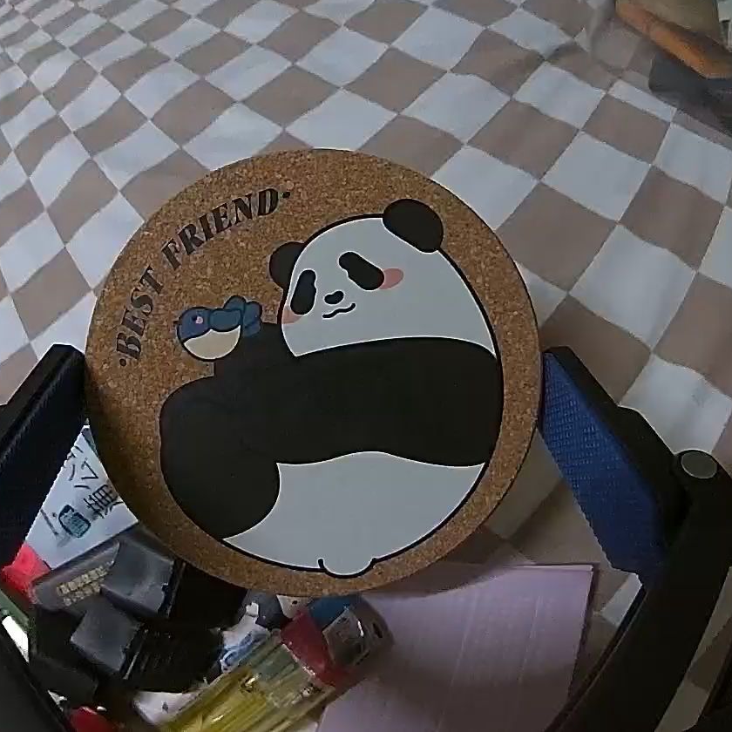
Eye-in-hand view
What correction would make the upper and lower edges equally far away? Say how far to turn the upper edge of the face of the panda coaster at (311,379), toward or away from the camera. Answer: turn it away from the camera by 5°
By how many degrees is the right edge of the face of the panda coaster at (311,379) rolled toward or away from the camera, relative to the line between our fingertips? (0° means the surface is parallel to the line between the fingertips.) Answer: toward by 3°
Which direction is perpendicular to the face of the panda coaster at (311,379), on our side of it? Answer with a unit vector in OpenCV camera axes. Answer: (0.05, 0.05, -1.00)
